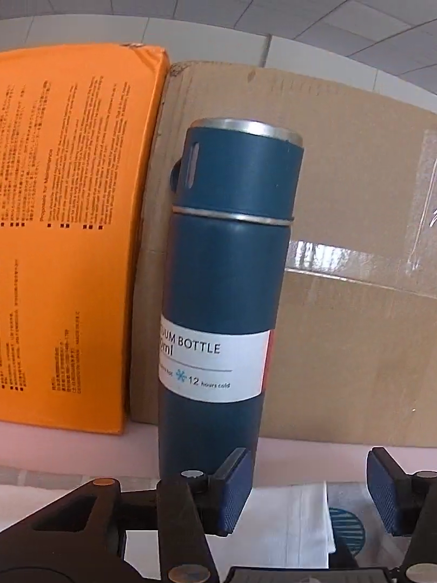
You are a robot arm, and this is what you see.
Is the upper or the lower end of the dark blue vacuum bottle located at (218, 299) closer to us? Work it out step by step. Ends: upper (245, 119); lower (204, 482)
Axis, lower to upper (right, down, forward): (0.11, -0.97, -0.23)
Result: upper
